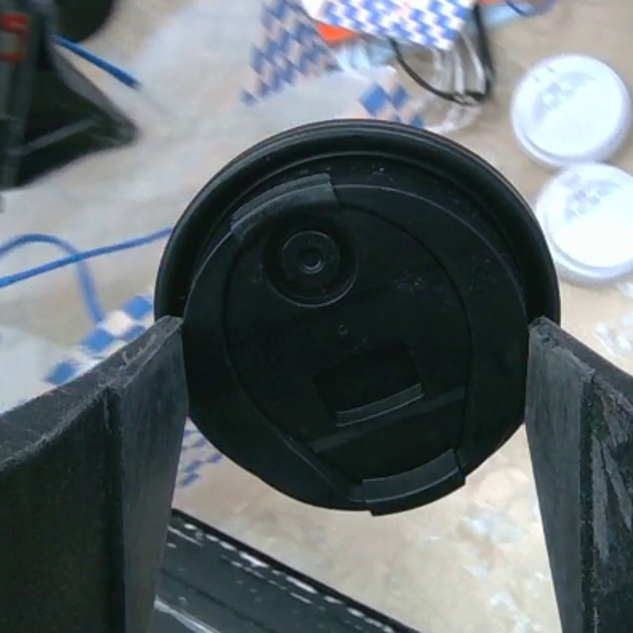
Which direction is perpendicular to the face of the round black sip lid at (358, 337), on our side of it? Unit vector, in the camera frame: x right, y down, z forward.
(-0.11, 0.32, -0.94)
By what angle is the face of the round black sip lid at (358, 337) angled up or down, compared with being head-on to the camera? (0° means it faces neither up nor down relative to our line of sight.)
down by 20 deg
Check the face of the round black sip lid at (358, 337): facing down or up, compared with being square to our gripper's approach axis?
up
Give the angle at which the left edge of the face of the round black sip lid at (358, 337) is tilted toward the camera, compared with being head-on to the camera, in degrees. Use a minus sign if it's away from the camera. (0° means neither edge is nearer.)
-3
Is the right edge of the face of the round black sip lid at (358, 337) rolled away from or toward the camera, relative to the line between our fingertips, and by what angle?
toward the camera by 2 deg
